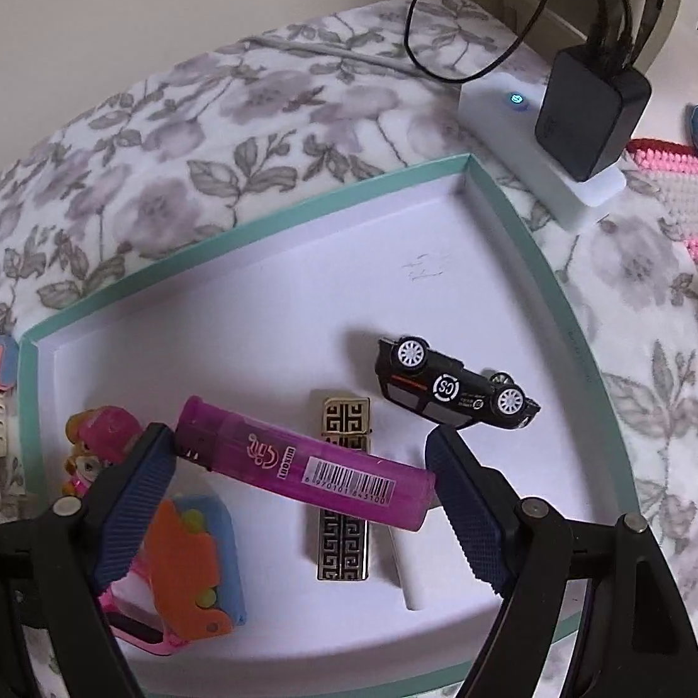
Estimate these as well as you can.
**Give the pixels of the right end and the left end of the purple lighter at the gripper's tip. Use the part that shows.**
[430, 505] and [178, 419]

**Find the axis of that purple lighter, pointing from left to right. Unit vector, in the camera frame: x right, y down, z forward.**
x=0.96, y=0.29, z=-0.04

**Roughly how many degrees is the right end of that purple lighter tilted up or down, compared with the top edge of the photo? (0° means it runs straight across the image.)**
down by 19 degrees

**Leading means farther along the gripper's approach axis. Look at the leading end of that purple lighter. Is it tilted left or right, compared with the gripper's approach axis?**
left

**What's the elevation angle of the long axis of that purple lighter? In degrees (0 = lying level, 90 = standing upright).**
8 degrees

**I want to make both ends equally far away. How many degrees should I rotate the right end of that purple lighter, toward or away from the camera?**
turn it away from the camera by 4 degrees

